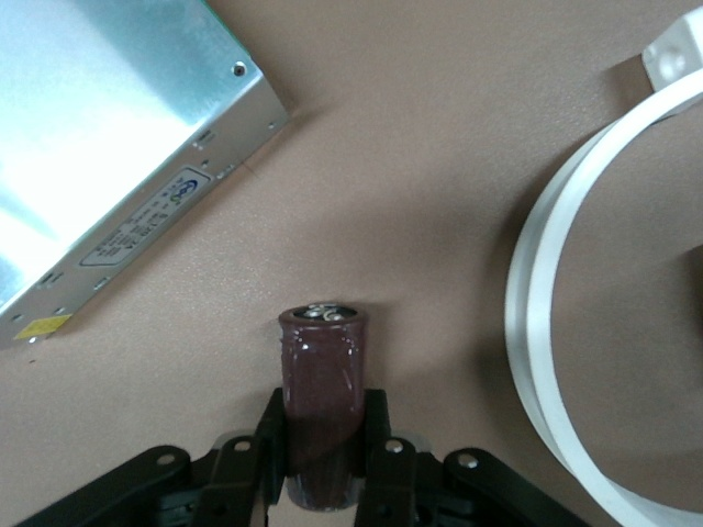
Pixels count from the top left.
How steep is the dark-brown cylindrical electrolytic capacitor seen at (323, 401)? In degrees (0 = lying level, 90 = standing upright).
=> 4°.
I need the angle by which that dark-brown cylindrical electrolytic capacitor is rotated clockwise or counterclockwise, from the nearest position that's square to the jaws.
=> Clockwise by 2°.
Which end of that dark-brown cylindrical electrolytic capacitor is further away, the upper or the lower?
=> The lower end.
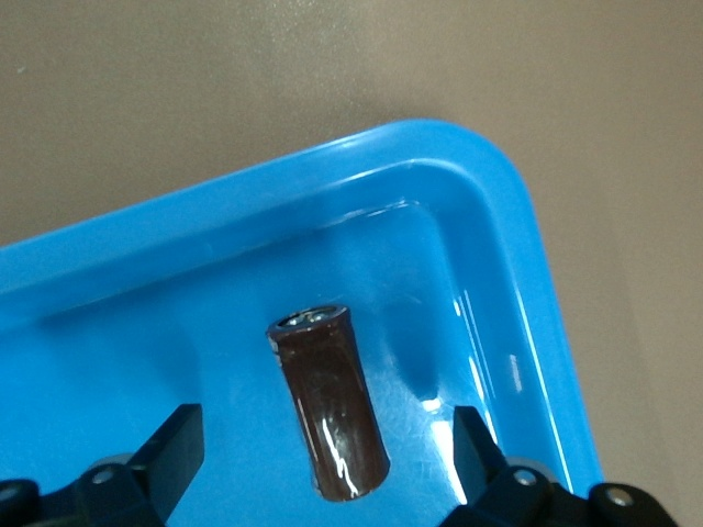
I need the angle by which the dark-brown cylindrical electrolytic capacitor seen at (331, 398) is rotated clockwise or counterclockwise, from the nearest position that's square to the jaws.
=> Counterclockwise by 15°.
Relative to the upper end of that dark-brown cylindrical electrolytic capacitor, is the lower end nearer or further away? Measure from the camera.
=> Further away.
